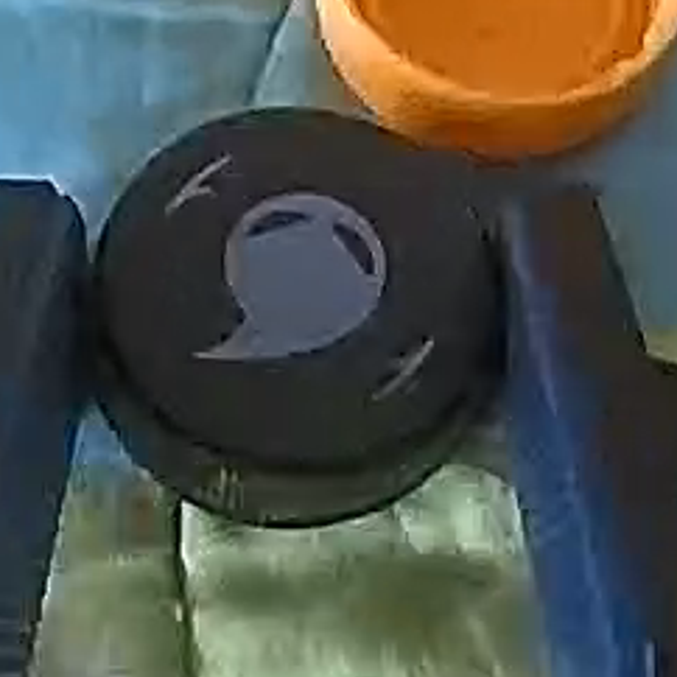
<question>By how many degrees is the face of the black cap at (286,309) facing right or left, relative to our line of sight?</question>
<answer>1° right</answer>
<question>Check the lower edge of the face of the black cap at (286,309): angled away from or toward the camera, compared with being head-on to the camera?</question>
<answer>Toward</answer>
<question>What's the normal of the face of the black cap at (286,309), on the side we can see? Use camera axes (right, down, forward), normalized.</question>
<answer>(0.04, -0.37, -0.93)</answer>
